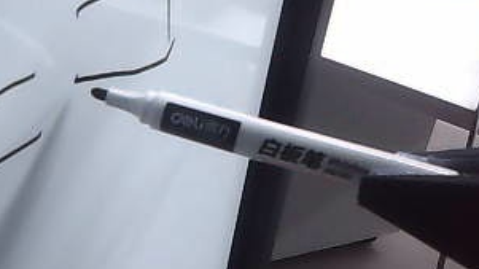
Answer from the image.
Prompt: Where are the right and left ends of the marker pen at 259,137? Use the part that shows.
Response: 453,187 and 90,94

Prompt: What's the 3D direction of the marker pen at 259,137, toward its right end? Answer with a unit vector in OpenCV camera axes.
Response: x=0.96, y=0.26, z=-0.10

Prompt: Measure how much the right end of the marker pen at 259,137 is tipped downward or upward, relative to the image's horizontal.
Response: Downward by 14 degrees

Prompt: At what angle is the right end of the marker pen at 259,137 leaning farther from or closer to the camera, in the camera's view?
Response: Closer to the camera by 5 degrees

